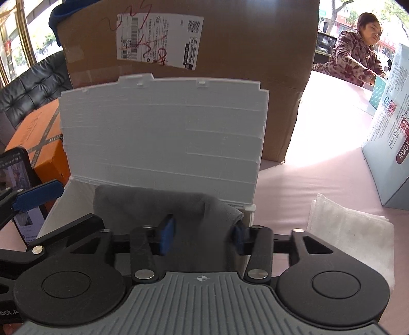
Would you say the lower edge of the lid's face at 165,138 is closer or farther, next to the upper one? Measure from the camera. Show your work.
Normal (right, down, forward): [-0.20, 0.41, -0.89]
Result: farther

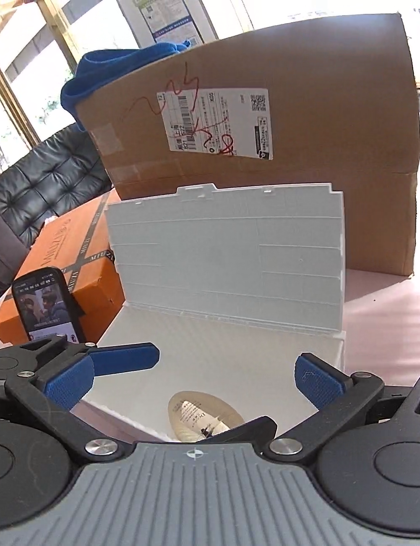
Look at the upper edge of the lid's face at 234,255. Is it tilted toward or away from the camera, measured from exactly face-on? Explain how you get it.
Normal (right, down, forward): [-0.50, 0.37, -0.78]
Result: toward the camera

